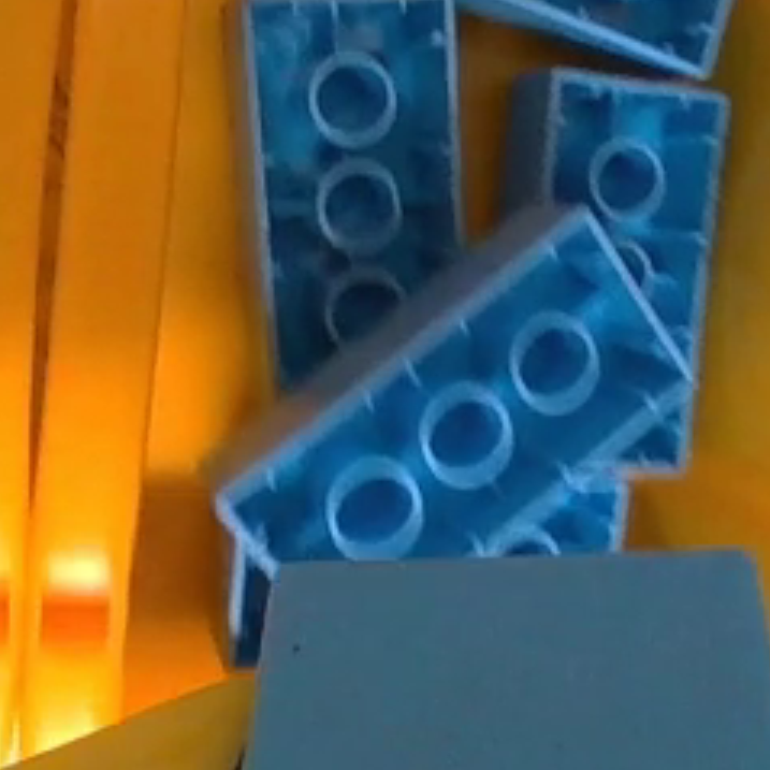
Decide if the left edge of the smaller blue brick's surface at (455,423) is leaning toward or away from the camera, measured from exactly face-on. Toward.
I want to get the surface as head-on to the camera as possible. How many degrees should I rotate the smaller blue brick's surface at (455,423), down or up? Turn it up by 14 degrees.
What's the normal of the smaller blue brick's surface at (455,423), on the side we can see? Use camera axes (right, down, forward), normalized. [0.29, 0.20, -0.94]
